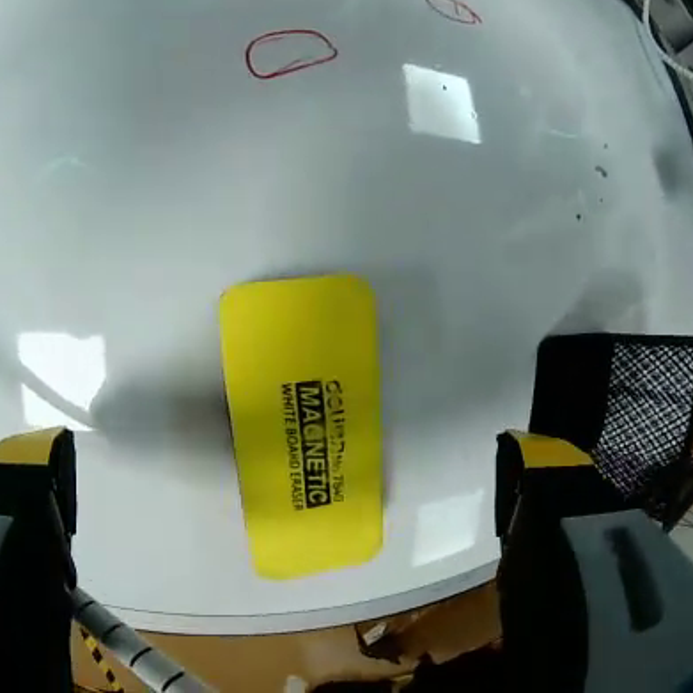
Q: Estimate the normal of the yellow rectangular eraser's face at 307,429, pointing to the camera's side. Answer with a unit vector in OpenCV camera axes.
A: x=0.29, y=0.08, z=-0.95
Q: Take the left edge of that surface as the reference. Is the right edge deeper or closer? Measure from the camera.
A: Deeper.
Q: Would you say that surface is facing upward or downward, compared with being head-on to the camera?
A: Down.
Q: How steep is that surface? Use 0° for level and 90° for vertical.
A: 1°.
